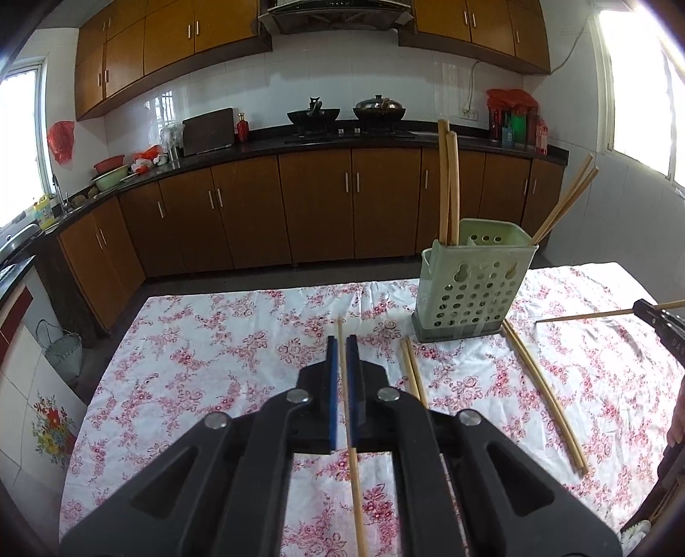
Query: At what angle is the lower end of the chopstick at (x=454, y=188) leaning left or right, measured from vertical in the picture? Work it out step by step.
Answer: Ends: lower (x=454, y=245); upper (x=449, y=131)
Result: Right by 2 deg.
